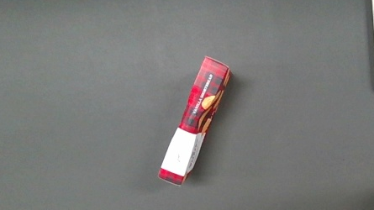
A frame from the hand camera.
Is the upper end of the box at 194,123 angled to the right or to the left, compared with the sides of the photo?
right
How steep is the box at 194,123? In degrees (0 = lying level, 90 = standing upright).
3 degrees
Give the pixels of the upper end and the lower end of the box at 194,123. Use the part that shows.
218,61 and 171,183
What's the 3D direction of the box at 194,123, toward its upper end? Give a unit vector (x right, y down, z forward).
[0.37, -0.93, 0.03]
